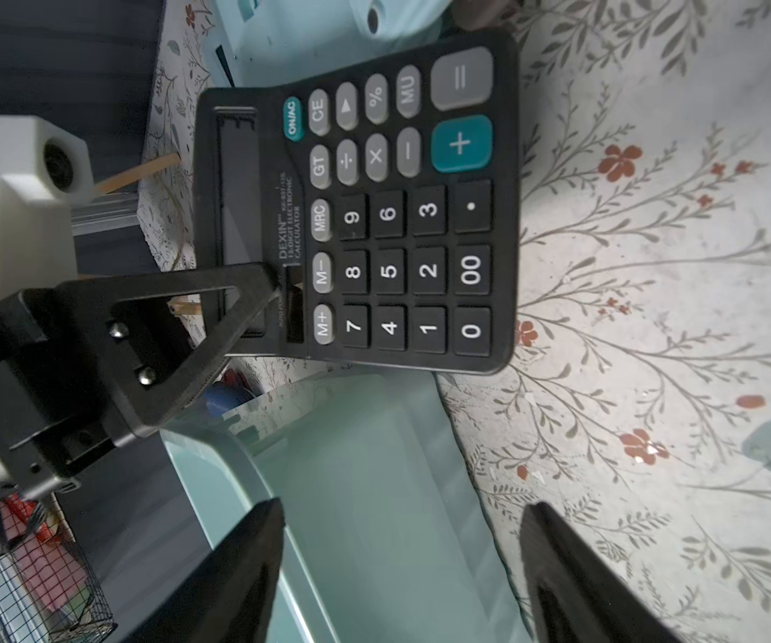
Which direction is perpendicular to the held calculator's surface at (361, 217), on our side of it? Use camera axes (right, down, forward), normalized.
(-0.45, 0.08, -0.89)

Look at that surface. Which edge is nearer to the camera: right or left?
Right

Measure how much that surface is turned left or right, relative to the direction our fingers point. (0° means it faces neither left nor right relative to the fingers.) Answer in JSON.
{"direction": "left", "degrees": 25}

